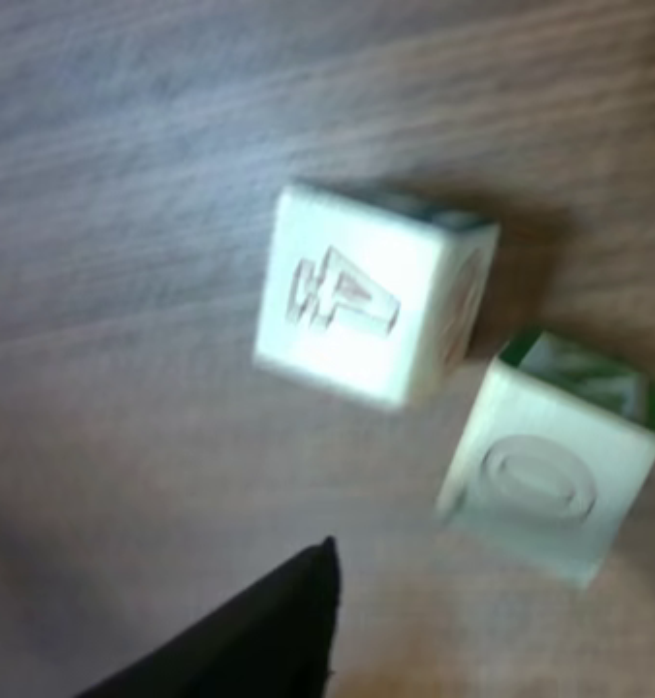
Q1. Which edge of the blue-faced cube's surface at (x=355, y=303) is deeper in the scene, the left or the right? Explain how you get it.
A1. Normal (right, down, forward): x=-0.47, y=0.24, z=-0.85
Result: The left edge.

